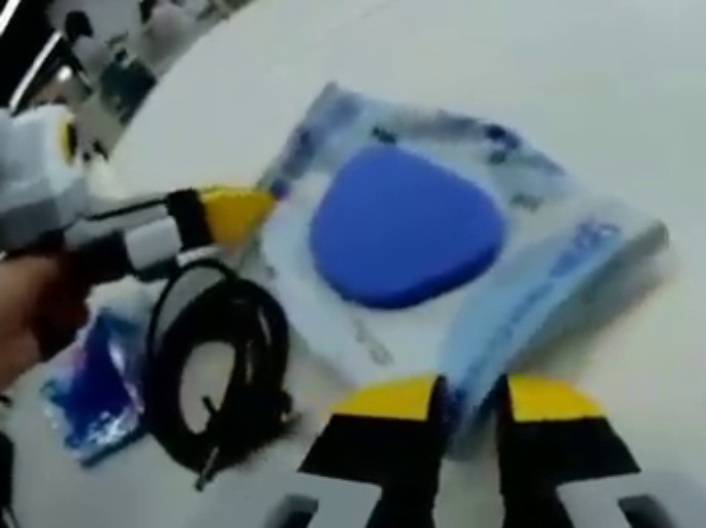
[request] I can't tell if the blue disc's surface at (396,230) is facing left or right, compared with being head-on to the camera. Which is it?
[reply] left
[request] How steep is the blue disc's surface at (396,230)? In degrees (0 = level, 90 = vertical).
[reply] 2°
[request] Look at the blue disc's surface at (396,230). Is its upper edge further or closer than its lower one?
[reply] further
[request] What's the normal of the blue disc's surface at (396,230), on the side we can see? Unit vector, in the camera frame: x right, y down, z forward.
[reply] (-0.53, -0.53, -0.66)
